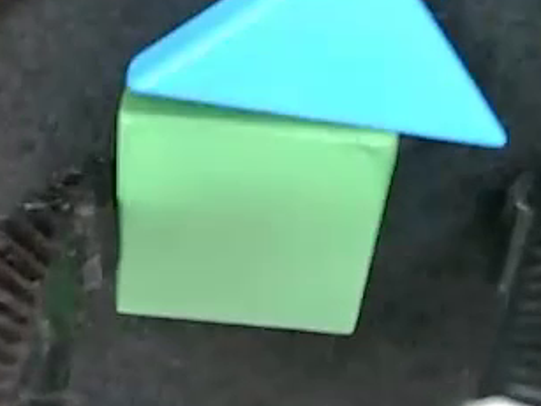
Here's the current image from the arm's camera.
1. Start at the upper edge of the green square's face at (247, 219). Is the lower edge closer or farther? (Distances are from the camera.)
Farther
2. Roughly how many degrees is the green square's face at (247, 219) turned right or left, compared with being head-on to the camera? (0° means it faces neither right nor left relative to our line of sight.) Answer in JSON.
{"direction": "none", "degrees": 0}
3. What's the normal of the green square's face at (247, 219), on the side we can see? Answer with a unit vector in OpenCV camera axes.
x=0.03, y=0.64, z=-0.76
